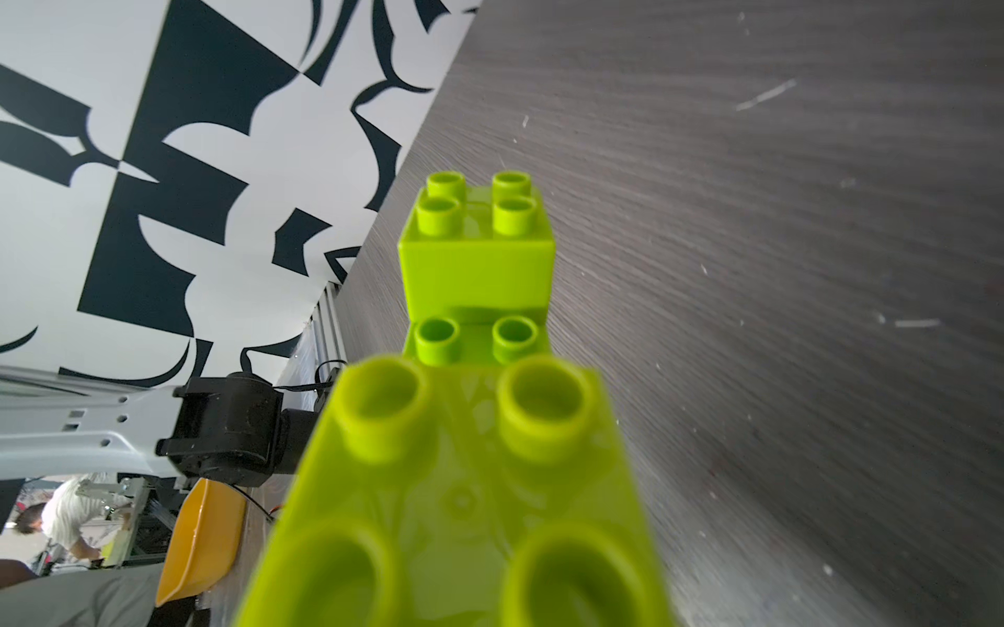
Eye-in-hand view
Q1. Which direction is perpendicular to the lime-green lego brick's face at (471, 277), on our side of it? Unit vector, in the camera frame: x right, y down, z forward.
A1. (0.05, 0.52, -0.86)

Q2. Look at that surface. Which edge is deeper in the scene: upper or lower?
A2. Lower

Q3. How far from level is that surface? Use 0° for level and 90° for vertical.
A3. 68 degrees

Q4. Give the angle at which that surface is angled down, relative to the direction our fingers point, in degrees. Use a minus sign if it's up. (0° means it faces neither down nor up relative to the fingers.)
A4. 5

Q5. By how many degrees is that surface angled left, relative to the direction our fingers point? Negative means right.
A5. -1

